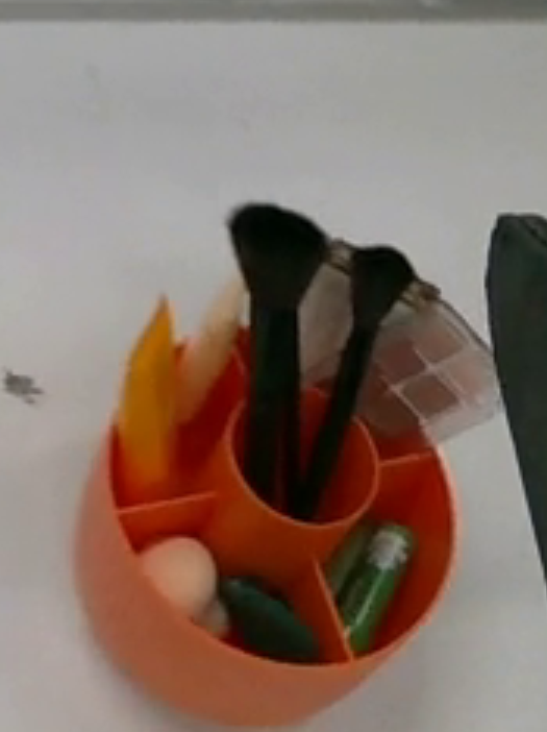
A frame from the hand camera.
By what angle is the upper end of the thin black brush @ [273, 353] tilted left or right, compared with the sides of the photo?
right by 3 deg
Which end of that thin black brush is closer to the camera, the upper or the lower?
upper
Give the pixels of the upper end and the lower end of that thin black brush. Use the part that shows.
[280, 205] and [266, 507]
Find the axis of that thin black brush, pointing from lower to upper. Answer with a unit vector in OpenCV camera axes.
x=0.05, y=-0.82, z=-0.56
